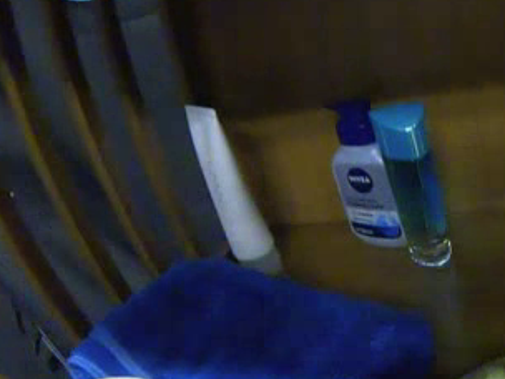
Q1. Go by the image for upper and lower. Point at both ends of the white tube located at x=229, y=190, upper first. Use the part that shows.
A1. x=197, y=104 and x=267, y=275

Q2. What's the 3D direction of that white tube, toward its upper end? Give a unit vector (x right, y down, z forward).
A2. (-0.30, -0.85, -0.44)

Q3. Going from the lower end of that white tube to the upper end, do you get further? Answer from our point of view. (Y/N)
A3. N

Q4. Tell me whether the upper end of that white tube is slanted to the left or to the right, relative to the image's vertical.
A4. To the left.

